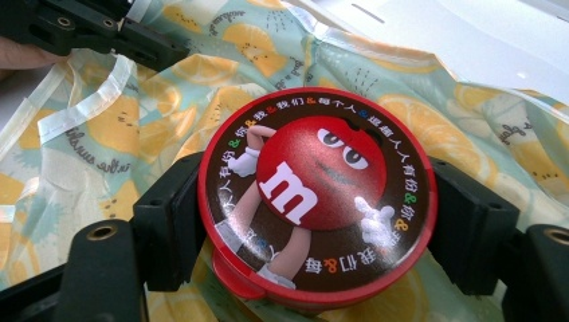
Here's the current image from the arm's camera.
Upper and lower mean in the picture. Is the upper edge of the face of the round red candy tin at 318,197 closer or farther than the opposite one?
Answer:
farther
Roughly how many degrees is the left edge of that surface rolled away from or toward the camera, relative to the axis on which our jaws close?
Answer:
away by 1°
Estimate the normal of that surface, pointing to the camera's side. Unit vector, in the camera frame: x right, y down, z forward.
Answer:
(0.00, -0.47, -0.88)
